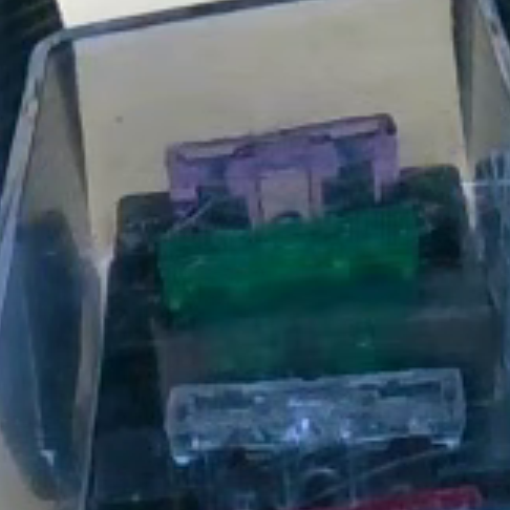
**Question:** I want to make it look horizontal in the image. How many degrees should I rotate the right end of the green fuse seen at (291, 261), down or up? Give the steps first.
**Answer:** Ends: right (424, 237); left (161, 285)
Result: turn it down by 10 degrees

